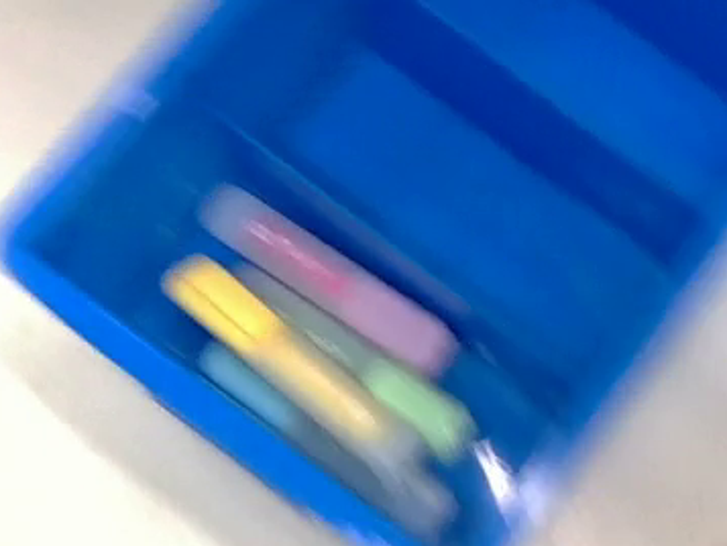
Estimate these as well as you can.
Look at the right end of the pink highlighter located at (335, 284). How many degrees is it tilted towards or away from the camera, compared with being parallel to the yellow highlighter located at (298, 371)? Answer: 5° towards the camera
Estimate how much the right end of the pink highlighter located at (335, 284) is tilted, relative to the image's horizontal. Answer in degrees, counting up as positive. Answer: -34
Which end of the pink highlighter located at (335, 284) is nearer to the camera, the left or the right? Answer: The right end
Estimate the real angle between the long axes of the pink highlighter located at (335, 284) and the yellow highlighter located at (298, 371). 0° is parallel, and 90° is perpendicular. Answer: 8°
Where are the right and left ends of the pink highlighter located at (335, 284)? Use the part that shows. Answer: (450, 361) and (208, 199)
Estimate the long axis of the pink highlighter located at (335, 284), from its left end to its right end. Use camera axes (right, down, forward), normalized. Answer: x=0.77, y=0.50, z=-0.39
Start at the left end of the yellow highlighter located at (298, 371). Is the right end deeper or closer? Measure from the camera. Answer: Closer
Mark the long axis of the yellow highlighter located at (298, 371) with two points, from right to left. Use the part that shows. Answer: (412, 466) and (173, 265)
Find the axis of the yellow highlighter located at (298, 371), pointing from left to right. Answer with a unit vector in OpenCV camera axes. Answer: x=0.73, y=0.60, z=-0.32
